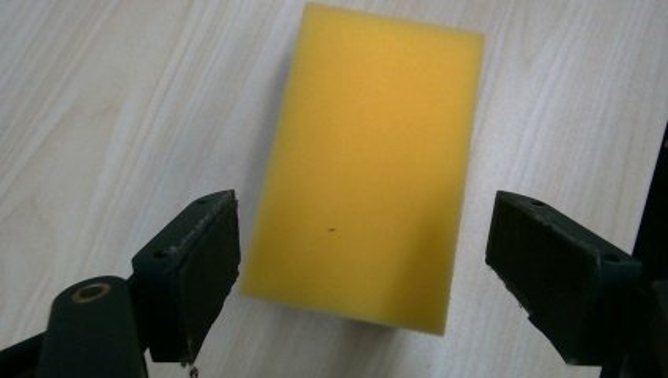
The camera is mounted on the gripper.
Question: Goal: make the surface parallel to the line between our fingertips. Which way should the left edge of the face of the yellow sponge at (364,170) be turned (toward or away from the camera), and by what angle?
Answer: 0°

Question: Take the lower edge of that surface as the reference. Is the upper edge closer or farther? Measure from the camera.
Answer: farther

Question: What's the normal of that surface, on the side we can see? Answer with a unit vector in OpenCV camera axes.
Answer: [0.01, -0.13, -0.99]

